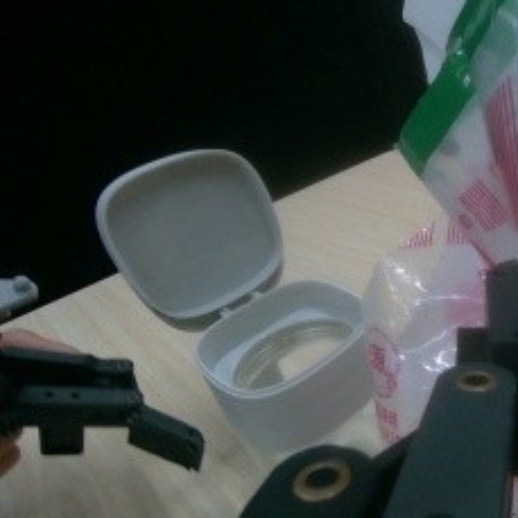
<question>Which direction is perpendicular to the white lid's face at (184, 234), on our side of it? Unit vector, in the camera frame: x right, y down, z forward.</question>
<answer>x=0.50, y=0.24, z=-0.83</answer>
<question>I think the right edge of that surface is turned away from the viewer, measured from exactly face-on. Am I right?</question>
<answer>Yes</answer>
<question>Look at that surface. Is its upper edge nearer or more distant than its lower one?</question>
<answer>Nearer</answer>
